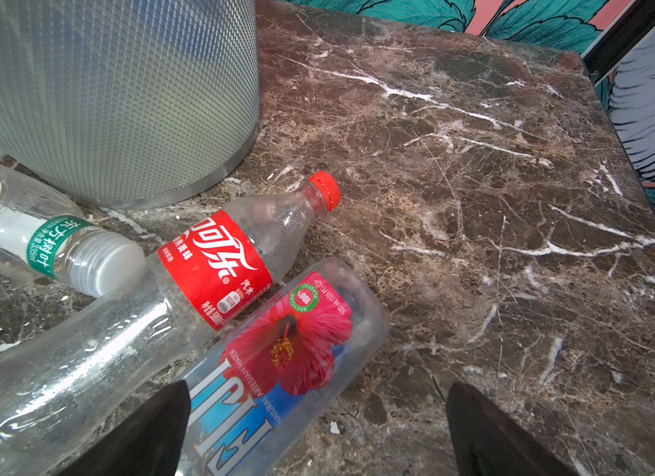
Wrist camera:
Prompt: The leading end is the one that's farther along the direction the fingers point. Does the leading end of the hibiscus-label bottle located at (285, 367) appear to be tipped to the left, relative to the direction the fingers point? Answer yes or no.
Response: no

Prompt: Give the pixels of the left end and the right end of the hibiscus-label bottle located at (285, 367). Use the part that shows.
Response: (175, 471) and (368, 288)

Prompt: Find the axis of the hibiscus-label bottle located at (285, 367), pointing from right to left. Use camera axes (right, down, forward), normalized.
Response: [-0.74, 0.55, -0.39]

